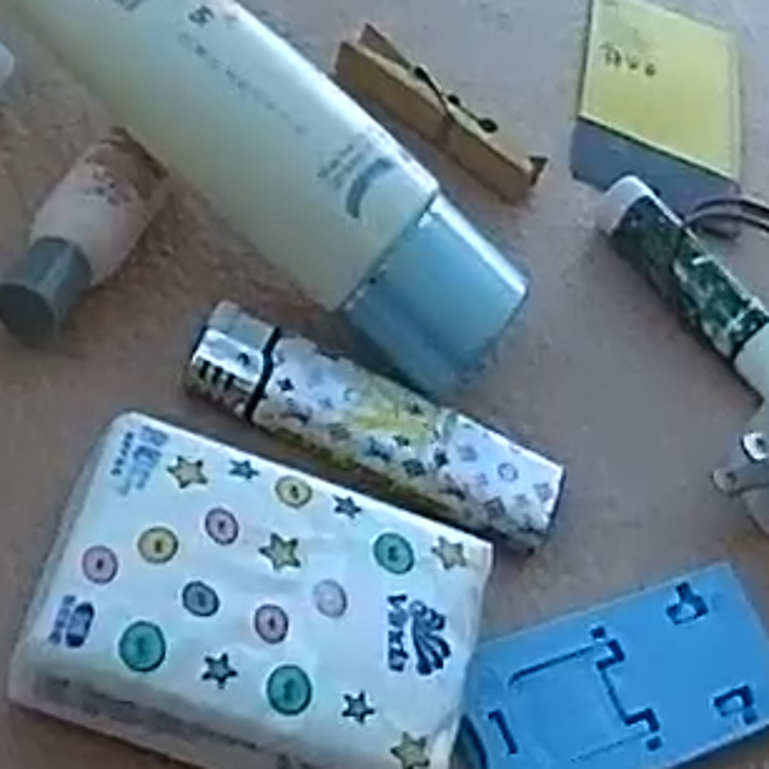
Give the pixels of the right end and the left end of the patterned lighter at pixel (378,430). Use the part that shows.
(557,519) and (198,342)
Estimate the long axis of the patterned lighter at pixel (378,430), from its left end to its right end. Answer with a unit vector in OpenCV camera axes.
(0.90, 0.43, 0.03)
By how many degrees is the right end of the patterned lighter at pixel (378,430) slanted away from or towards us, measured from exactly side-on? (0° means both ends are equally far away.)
2 degrees away
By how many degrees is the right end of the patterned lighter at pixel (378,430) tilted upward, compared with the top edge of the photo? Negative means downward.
-26
